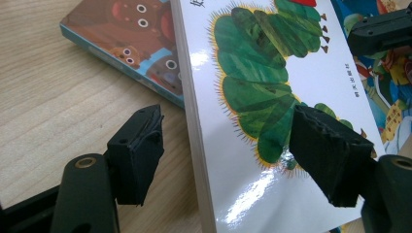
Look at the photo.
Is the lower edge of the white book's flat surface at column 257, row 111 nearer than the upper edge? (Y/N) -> Y
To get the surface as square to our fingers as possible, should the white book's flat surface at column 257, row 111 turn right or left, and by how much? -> turn it left by 26°
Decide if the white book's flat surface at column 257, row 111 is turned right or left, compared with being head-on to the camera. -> right
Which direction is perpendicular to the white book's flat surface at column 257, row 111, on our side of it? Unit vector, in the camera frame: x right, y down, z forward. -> [0.38, -0.25, -0.89]
